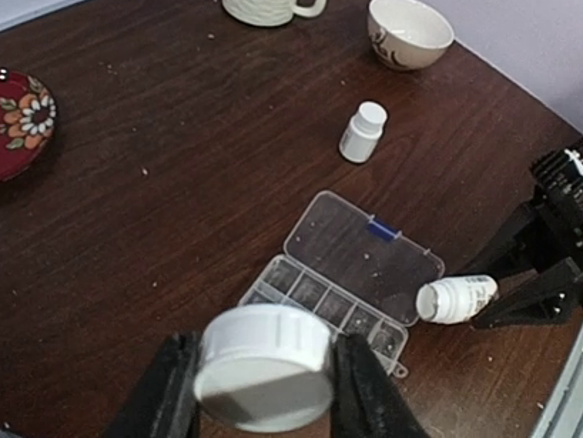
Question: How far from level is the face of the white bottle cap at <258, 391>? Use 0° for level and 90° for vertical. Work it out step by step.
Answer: Normal (right, down, forward): [0.01, 0.54, -0.84]
Up: [0.22, -0.54, -0.82]
Result: 66 deg

